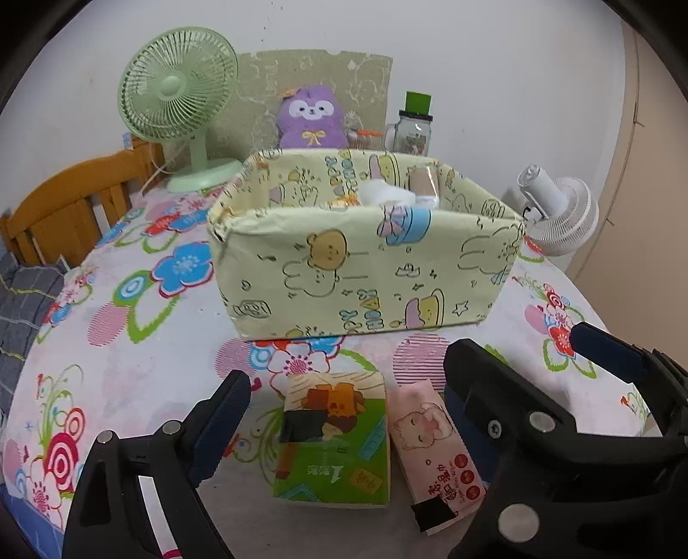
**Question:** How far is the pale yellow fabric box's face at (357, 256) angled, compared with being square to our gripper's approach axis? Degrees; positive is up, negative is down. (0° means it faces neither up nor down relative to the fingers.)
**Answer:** -30

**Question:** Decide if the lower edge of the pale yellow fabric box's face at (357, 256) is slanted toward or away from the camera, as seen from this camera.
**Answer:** away from the camera

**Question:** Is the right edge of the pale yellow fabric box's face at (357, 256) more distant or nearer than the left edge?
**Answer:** more distant

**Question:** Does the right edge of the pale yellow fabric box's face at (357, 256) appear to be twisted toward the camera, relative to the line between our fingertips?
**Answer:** no

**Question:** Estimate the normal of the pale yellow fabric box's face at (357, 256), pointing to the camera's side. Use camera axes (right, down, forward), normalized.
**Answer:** x=0.18, y=0.64, z=-0.74

